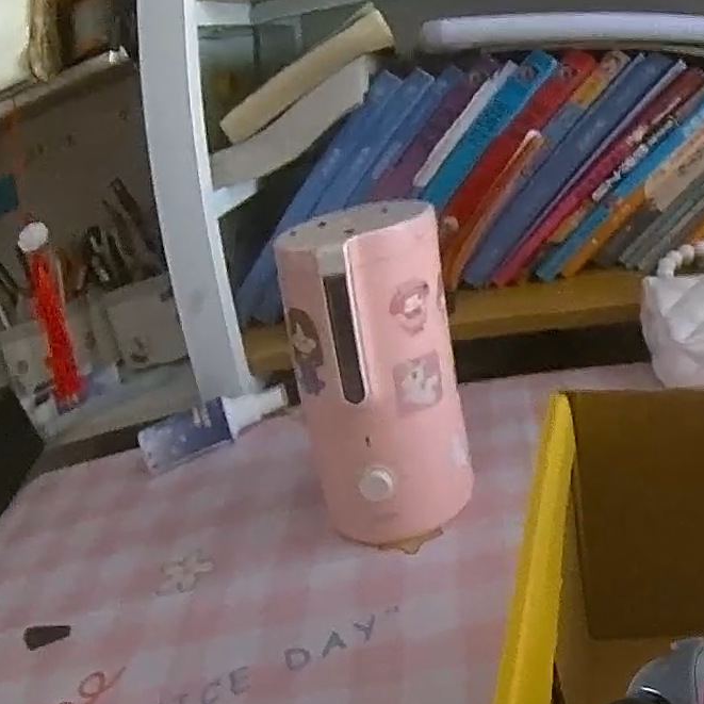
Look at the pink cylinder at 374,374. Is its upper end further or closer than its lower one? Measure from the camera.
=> Closer.
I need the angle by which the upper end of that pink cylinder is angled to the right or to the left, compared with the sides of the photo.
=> Left by 9 degrees.
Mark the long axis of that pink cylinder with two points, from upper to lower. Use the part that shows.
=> 353,207 and 406,541
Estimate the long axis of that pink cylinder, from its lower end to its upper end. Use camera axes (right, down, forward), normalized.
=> (-0.18, -0.92, -0.34)
